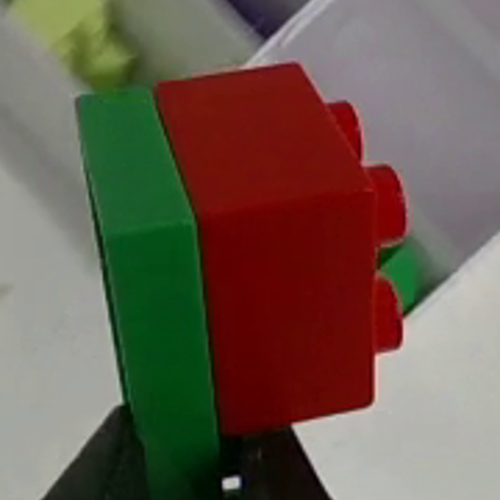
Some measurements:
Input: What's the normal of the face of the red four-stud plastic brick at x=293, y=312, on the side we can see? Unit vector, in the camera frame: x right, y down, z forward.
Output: (0.25, 0.52, -0.81)
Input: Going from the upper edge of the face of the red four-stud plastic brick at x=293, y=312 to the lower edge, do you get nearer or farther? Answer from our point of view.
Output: farther
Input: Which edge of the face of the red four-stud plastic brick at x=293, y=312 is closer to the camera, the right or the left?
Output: left
